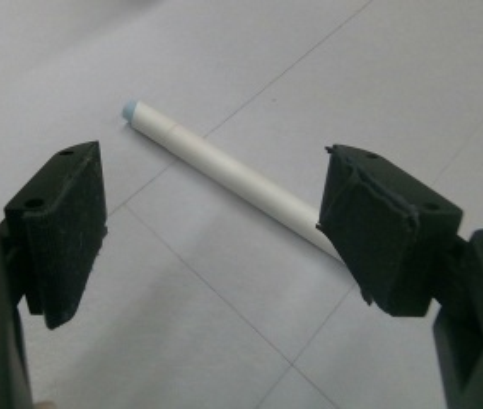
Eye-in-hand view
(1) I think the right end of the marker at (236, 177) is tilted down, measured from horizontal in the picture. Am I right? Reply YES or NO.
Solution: YES
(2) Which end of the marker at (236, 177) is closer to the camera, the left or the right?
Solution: The right end.
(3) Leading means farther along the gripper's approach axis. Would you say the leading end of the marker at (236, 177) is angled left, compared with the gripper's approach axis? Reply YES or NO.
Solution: YES
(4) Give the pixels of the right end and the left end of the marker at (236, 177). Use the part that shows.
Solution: (351, 252) and (124, 106)
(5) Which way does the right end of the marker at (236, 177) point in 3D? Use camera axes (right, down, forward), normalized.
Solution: (0.82, 0.55, -0.18)
